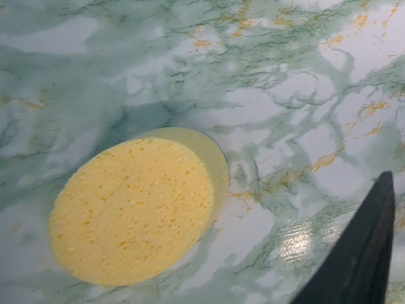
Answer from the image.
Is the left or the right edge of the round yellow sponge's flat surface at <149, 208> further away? the left edge
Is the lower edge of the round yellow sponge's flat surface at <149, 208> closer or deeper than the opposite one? deeper
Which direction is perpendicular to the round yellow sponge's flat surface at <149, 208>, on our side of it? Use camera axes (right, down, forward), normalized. x=-0.31, y=0.24, z=-0.92
